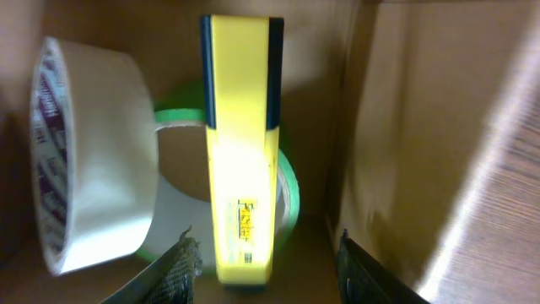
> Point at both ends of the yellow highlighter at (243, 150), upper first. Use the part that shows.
(243, 16) and (244, 285)
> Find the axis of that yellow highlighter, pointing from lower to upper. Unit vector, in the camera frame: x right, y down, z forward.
x=0.05, y=-0.86, z=-0.50
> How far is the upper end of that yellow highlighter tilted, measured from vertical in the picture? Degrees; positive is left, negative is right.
0
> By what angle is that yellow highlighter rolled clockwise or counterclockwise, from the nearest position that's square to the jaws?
clockwise by 2°
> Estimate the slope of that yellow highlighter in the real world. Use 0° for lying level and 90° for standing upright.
2°
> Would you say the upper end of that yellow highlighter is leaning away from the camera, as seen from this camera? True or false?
false
